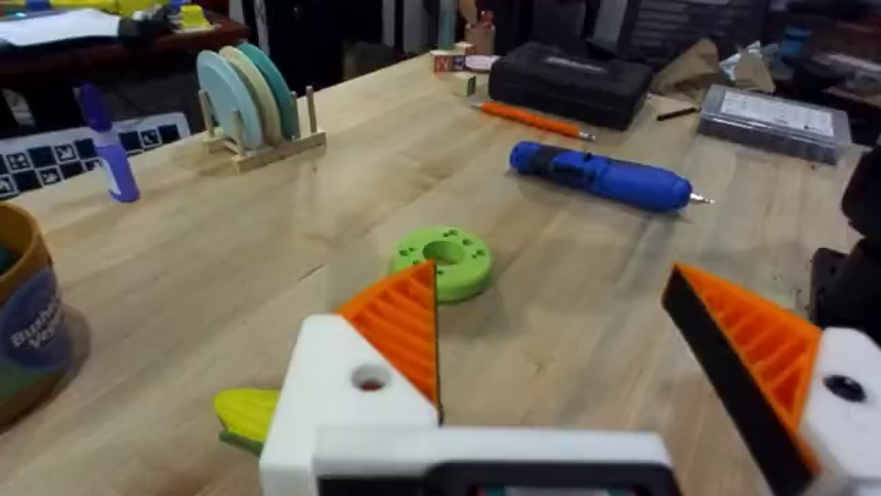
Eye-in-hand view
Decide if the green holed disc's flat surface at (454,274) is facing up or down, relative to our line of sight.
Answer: up
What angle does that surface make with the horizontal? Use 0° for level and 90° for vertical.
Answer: 1°
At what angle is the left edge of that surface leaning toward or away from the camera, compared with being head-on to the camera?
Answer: toward by 7°
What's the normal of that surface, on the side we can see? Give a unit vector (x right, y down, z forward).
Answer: x=0.07, y=-0.80, z=-0.60
